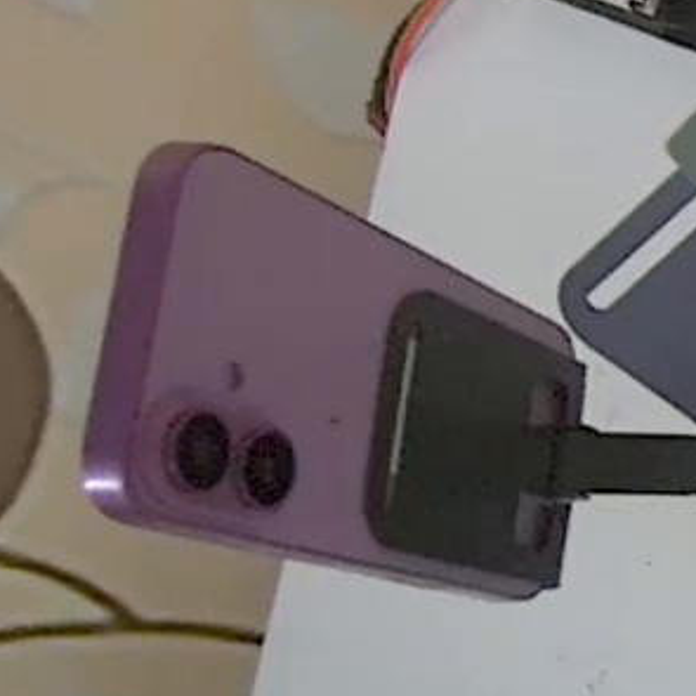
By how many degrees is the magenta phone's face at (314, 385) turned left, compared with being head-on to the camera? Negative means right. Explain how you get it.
Normal (right, down, forward): [0.85, -0.02, -0.52]
Result: -58
